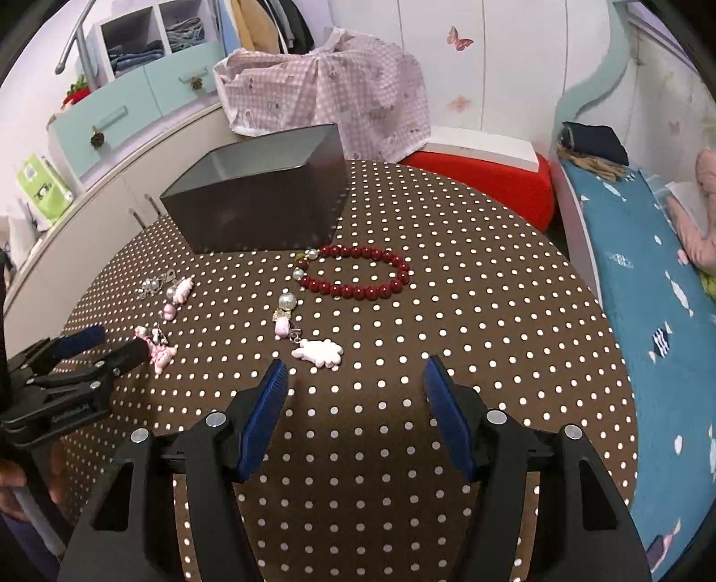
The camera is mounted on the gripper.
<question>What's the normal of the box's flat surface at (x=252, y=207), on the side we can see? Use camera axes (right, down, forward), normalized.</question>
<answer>[-0.16, 0.78, -0.61]</answer>
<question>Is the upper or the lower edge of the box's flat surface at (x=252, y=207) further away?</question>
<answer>The lower edge.</answer>
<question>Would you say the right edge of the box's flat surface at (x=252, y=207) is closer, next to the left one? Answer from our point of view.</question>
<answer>Yep.</answer>
